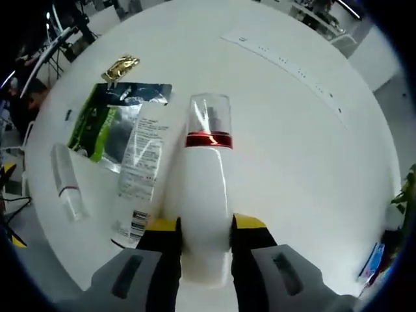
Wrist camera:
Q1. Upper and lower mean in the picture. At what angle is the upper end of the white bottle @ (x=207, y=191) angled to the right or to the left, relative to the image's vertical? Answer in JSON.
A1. {"direction": "none", "degrees": 0}

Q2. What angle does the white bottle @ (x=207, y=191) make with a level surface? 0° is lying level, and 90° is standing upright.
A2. 2°

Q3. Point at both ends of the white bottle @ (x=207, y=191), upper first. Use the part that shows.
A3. (x=207, y=93) and (x=206, y=286)

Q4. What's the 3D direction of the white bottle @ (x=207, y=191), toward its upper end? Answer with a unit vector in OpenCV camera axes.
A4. [0.00, -0.97, 0.25]

